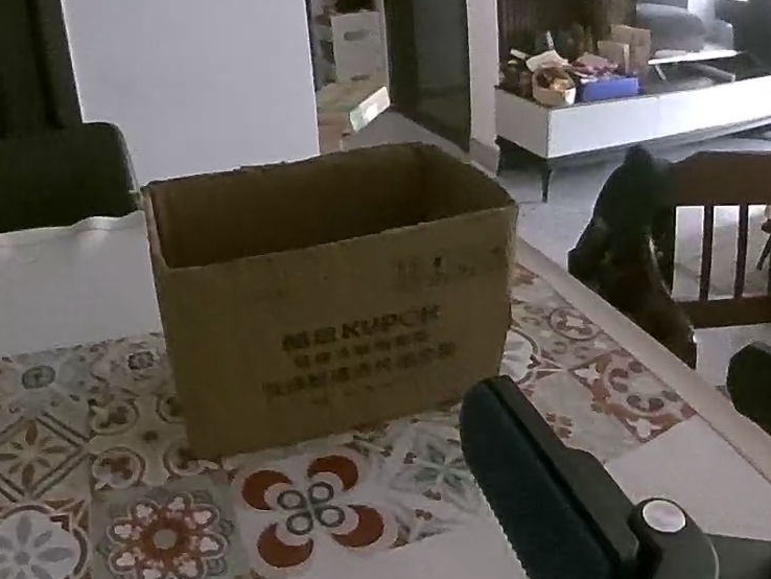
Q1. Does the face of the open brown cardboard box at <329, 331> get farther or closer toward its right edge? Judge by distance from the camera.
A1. Farther

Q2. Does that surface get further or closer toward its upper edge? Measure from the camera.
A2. Closer

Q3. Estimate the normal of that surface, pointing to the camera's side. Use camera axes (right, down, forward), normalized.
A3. (0.36, 0.50, -0.79)

